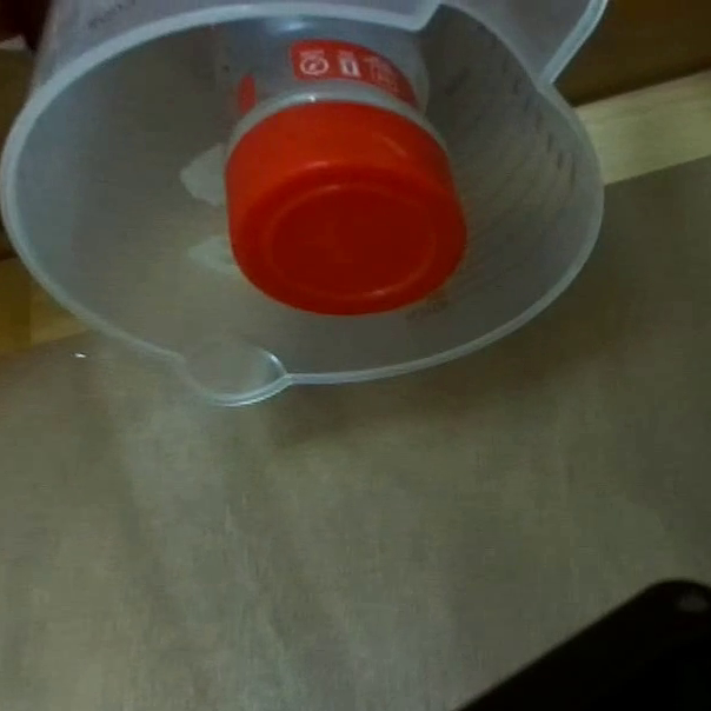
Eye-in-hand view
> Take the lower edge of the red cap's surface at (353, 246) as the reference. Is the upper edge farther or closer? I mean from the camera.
Closer.
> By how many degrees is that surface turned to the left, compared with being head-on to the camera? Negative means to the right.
-9
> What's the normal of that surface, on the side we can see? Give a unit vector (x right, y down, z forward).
(0.13, 0.74, -0.66)
